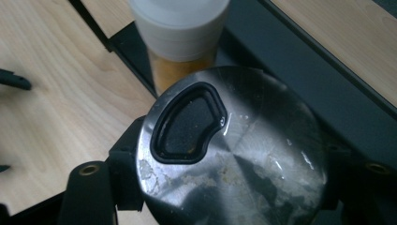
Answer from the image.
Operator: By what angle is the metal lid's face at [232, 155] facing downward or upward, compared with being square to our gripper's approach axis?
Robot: 30° up.
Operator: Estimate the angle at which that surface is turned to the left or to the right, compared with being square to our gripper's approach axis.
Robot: 5° left.
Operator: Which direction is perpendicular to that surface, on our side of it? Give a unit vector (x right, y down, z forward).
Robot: [-0.07, -0.22, -0.97]
